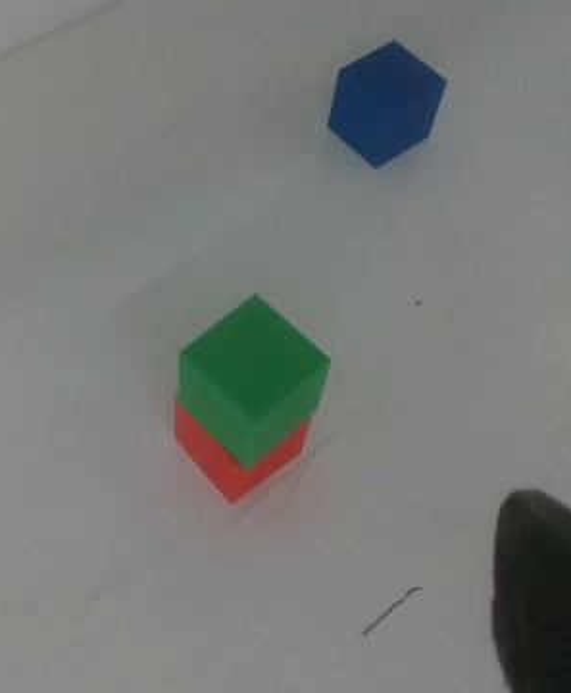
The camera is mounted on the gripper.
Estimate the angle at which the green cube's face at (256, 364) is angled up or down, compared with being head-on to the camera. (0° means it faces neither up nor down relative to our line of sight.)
23° up
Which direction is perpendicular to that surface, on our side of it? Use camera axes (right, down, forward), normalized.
[0.06, -0.41, -0.91]
